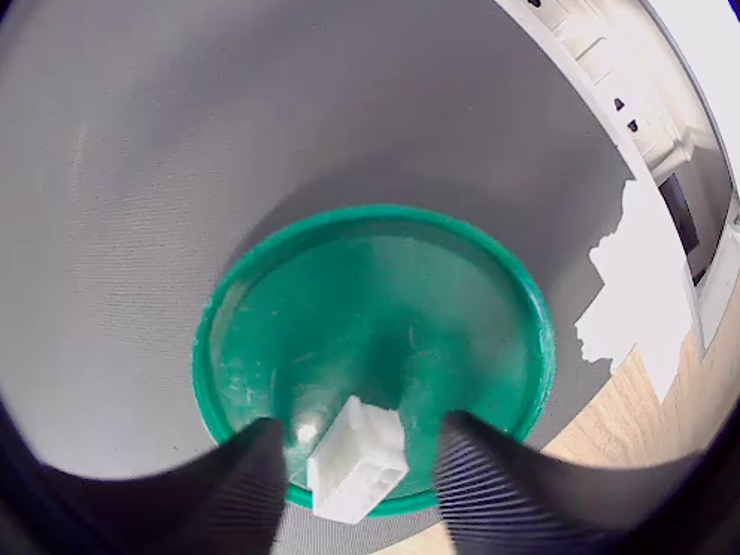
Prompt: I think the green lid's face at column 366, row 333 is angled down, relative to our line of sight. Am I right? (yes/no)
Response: Yes.

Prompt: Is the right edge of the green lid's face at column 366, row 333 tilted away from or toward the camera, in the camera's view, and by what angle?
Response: Away by 2°.

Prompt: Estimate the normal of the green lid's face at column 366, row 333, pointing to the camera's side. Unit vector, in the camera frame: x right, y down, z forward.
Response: x=0.04, y=0.18, z=-0.98

